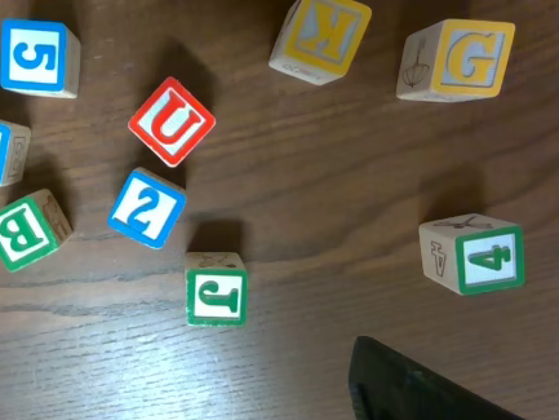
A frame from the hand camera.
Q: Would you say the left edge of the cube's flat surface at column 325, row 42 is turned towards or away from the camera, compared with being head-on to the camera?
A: Towards
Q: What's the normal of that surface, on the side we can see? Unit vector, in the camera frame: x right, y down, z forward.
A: [0.22, 0.17, -0.96]
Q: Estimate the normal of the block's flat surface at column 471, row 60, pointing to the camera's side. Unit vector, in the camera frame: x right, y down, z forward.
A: [0.22, 0.18, -0.96]
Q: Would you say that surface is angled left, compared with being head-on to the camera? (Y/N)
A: N
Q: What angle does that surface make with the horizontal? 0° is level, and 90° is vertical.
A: 2°
